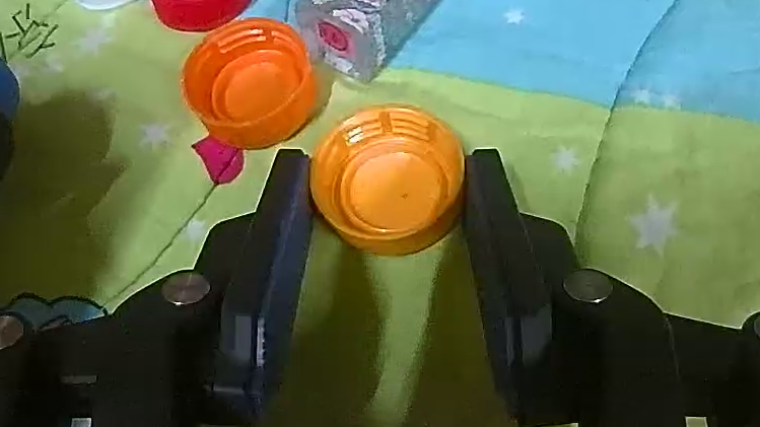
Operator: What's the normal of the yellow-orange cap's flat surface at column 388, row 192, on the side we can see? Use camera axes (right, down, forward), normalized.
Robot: [-0.08, -0.27, -0.96]
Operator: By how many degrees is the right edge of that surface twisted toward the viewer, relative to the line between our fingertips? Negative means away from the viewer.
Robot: 4
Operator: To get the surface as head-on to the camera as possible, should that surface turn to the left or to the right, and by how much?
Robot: Turn it right by 4 degrees
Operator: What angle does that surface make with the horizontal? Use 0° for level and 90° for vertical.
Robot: 9 degrees
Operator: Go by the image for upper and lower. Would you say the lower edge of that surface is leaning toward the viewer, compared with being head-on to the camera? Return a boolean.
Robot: True
